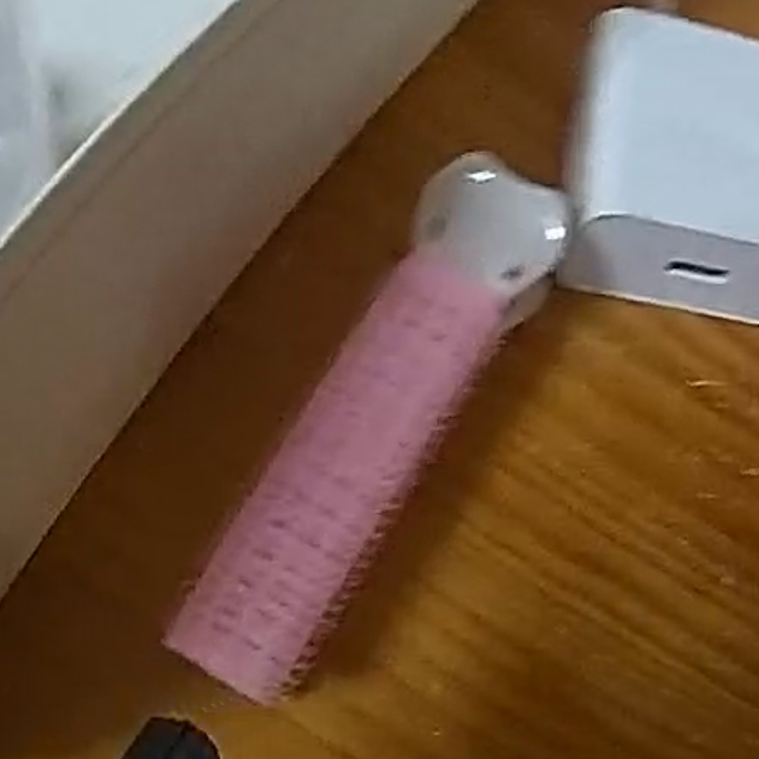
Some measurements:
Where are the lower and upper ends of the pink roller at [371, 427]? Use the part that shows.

[217, 681] and [534, 178]

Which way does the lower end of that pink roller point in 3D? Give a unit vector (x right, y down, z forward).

(-0.51, 0.79, -0.33)

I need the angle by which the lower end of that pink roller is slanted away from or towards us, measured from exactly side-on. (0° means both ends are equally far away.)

Towards by 18 deg

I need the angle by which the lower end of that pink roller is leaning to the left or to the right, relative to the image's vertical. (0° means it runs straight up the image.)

Left by 32 deg

